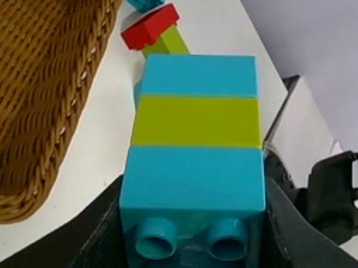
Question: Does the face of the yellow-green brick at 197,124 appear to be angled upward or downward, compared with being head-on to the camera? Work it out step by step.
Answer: Normal (right, down, forward): [-0.03, -0.73, -0.69]
Result: Up.

